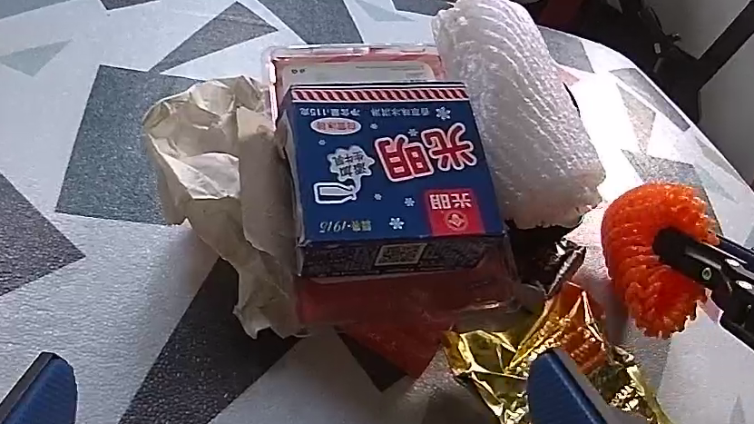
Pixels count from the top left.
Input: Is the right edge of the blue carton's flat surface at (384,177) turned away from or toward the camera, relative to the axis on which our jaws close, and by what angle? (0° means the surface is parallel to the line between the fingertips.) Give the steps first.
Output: Normal (right, down, forward): x=0.21, y=-0.48, z=-0.85
Line between the fingertips: x=0.99, y=0.00, z=0.15
Result: away by 4 deg
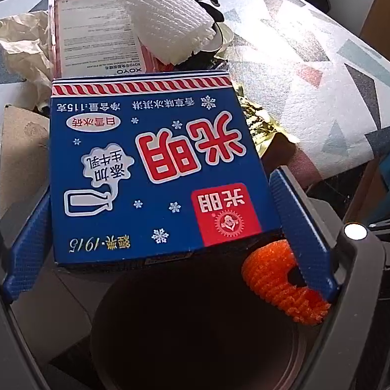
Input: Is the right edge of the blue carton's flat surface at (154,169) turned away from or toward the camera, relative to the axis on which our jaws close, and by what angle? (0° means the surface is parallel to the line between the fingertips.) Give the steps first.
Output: Normal (right, down, forward): x=0.23, y=-0.33, z=-0.91
Line between the fingertips: x=0.99, y=-0.01, z=0.10
Result: away by 8 deg
